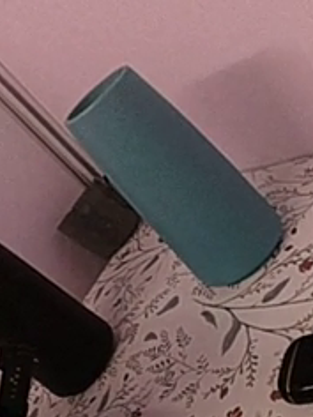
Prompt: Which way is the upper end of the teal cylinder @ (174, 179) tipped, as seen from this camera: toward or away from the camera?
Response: Toward

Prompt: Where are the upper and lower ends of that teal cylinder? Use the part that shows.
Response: (94, 87) and (254, 272)

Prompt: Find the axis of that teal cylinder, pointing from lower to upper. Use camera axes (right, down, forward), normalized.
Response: [-0.64, -0.70, -0.30]

